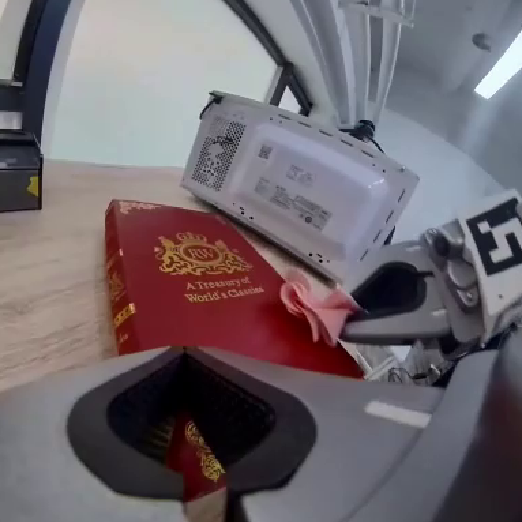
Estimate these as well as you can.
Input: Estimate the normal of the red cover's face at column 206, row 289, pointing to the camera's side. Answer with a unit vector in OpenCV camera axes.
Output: x=0.49, y=-0.76, z=-0.43
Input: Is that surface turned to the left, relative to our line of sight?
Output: No.
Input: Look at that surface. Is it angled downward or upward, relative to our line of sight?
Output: Up.
